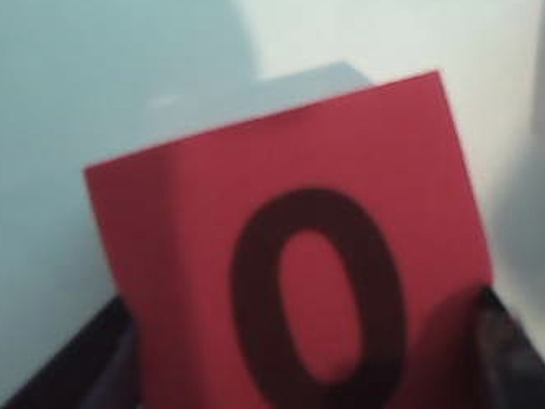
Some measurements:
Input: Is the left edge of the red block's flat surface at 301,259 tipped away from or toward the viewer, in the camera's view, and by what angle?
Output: toward the viewer by 5°
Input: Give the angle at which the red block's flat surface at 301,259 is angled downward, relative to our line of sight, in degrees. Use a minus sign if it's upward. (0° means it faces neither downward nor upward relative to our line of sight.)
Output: 8
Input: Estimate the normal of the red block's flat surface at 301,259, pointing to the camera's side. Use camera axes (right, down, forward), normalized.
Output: [0.05, 0.07, -1.00]
